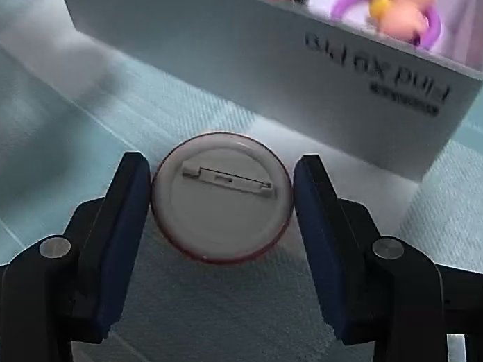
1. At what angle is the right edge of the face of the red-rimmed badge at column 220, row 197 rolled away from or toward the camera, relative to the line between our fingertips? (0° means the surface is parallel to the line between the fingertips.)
0 degrees
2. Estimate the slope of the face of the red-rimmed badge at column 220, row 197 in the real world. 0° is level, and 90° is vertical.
5 degrees
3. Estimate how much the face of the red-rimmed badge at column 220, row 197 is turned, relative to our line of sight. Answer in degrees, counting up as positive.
19
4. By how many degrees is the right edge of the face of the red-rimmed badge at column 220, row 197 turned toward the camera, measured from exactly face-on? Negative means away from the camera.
0
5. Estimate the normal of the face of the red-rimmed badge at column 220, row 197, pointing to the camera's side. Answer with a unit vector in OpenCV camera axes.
[0.04, -0.37, -0.93]
